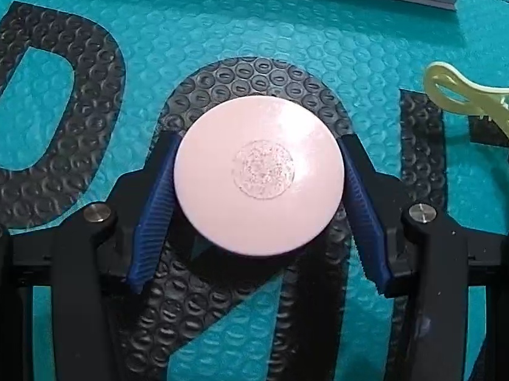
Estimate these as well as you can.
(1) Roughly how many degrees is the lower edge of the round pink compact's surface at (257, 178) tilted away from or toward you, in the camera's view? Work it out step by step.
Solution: Normal (right, down, forward): (0.05, -0.20, -0.98)
Result: Toward by 13 deg.
